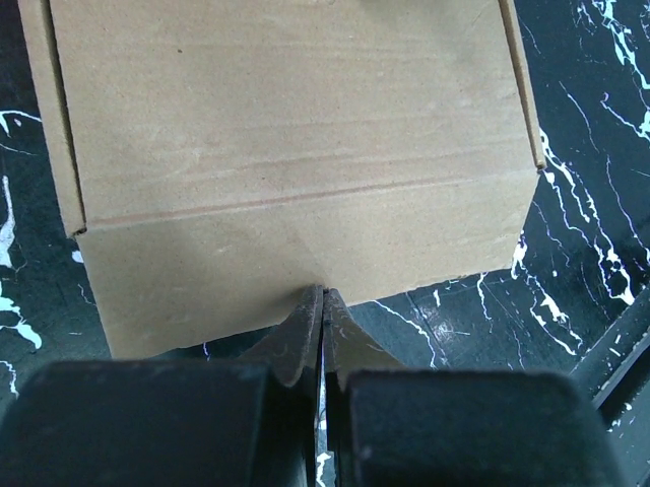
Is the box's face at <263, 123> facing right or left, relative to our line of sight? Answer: right
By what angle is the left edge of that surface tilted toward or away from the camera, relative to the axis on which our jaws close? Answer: 22° toward
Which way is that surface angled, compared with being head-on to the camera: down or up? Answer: up
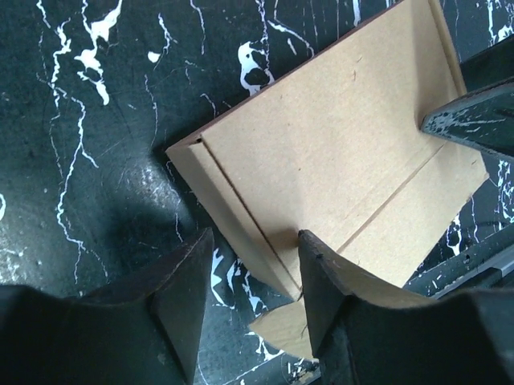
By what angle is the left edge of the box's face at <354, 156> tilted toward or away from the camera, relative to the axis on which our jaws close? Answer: 28° toward
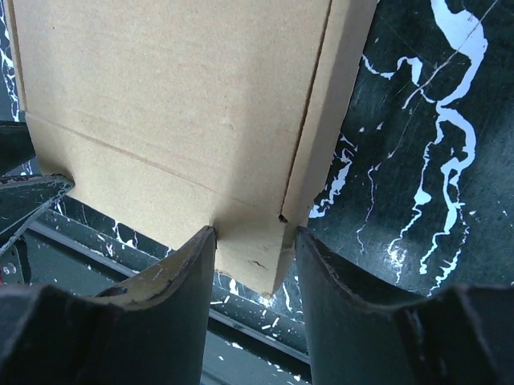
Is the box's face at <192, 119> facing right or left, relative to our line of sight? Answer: left
